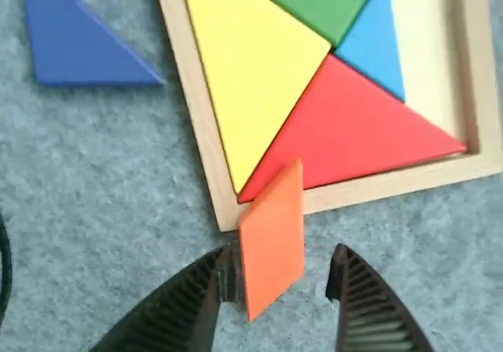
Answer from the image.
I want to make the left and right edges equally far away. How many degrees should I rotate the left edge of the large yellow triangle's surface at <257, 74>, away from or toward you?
turn it 2° away from me
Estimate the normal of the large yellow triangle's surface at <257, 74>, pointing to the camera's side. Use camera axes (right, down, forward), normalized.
(0.01, 0.14, -0.99)
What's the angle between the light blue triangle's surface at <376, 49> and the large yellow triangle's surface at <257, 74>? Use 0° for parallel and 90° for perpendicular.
1°
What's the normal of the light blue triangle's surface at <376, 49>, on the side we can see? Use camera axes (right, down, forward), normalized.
(0.03, 0.15, -0.99)
